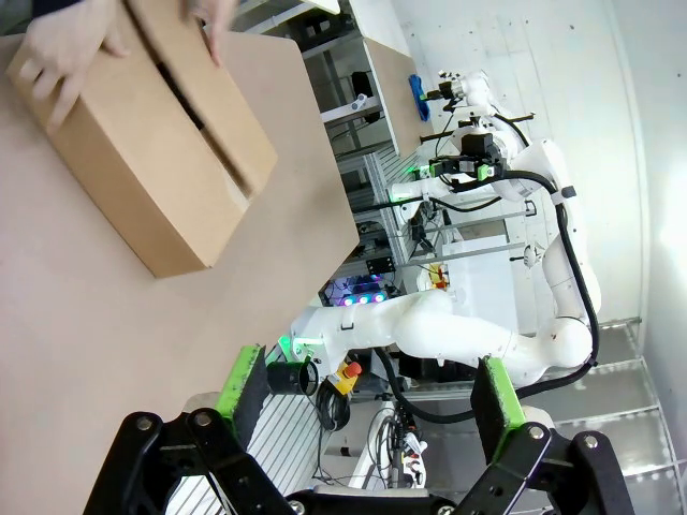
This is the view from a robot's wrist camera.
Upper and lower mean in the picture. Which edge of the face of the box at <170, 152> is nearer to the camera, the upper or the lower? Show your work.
Normal (right, down, forward): (0.88, -0.13, -0.45)
Result: the lower edge
